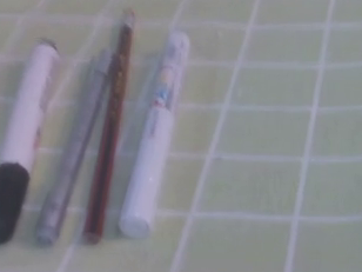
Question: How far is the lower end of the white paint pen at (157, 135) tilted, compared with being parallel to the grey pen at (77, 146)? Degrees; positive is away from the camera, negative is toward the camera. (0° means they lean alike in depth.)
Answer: 4

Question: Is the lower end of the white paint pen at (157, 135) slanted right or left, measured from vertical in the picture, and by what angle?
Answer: 13° left

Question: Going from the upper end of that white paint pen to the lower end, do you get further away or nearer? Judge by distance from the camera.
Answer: Nearer

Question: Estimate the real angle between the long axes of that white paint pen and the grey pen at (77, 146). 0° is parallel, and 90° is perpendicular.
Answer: 4°

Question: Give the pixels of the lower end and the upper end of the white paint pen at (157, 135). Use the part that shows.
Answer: (132, 238) and (181, 31)

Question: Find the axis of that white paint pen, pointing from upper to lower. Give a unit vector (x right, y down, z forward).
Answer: [-0.14, 0.68, -0.72]

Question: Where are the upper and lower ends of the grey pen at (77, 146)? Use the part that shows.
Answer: (109, 50) and (43, 244)

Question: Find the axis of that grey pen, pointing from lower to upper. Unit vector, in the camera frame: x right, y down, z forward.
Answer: [0.12, -0.63, 0.77]

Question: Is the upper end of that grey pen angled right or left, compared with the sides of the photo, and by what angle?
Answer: 19° right

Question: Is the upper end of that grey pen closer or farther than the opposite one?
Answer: Farther

